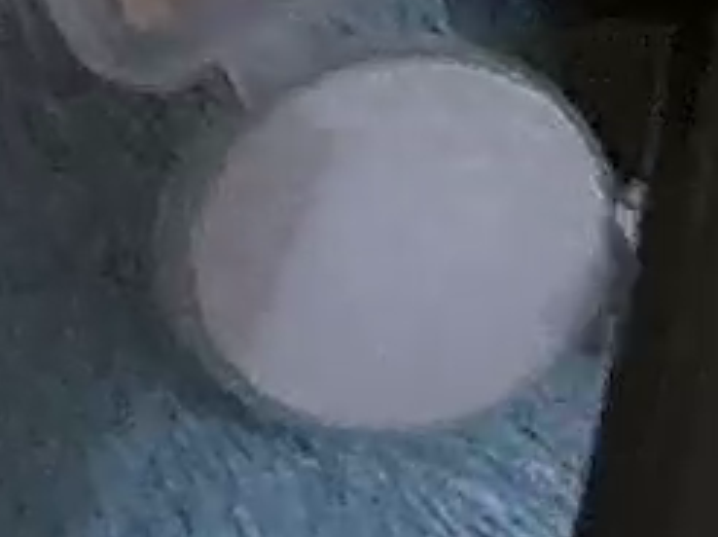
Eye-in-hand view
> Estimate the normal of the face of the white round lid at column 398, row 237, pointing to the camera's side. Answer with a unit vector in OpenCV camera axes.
x=0.17, y=0.13, z=-0.98
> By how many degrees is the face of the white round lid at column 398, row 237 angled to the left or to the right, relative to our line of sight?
right by 11°
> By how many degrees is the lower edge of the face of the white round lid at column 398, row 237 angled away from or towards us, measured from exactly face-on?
away by 6°
